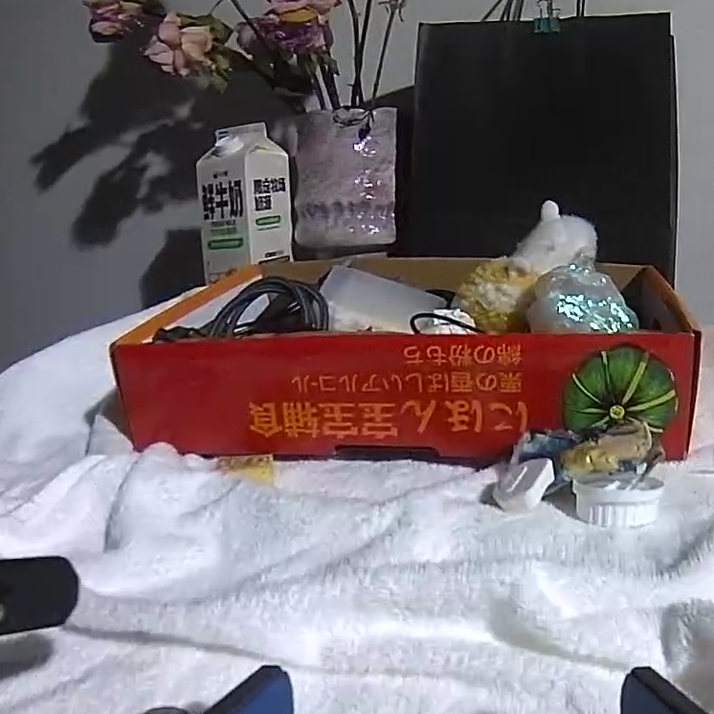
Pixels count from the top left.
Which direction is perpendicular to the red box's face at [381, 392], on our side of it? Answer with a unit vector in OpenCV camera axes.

[-0.26, 0.35, -0.90]

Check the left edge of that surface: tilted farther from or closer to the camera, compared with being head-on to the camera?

Farther.

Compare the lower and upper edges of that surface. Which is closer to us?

Upper.

